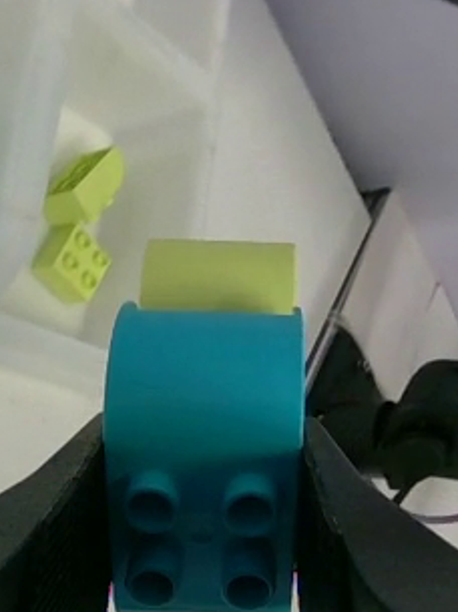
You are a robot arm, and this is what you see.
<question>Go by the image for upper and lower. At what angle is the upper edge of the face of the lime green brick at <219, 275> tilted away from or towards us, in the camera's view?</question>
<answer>away by 38 deg</answer>
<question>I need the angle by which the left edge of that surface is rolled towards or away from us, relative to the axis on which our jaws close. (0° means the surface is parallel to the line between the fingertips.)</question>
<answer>towards by 1 deg</answer>
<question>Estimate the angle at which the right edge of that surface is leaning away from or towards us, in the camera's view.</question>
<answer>towards by 1 deg</answer>
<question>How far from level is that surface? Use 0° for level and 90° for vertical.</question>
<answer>56 deg</answer>
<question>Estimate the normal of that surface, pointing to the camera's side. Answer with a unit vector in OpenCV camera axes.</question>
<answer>x=0.00, y=-0.59, z=-0.81</answer>
